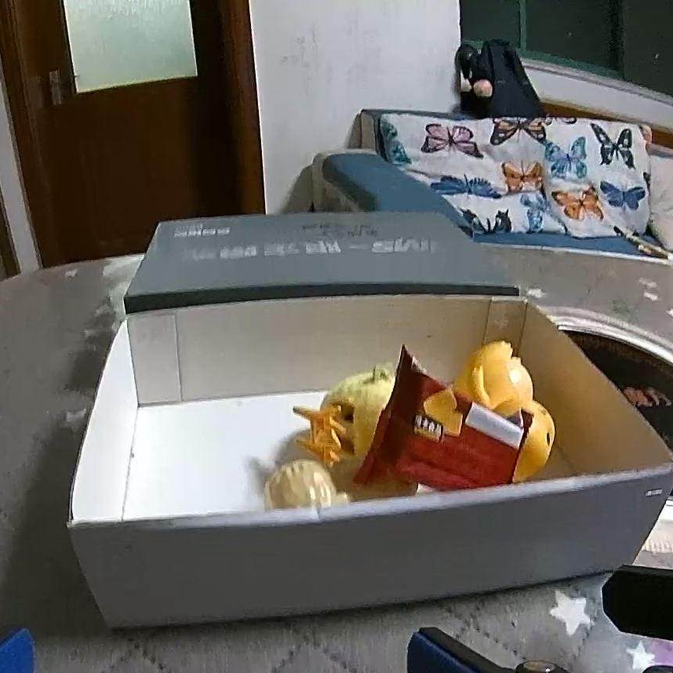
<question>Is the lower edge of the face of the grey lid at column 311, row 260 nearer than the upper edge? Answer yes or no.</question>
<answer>yes</answer>
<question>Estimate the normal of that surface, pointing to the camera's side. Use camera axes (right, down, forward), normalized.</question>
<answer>(0.02, -0.90, -0.44)</answer>
